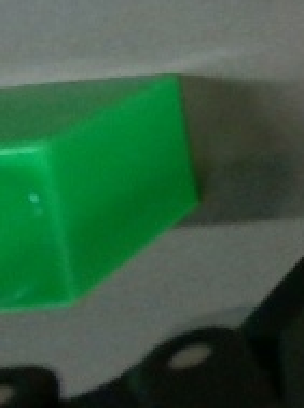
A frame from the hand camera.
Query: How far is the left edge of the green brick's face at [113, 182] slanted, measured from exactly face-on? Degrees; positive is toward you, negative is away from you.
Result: 53
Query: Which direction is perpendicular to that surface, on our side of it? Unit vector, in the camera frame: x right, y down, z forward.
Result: [0.82, -0.03, -0.57]
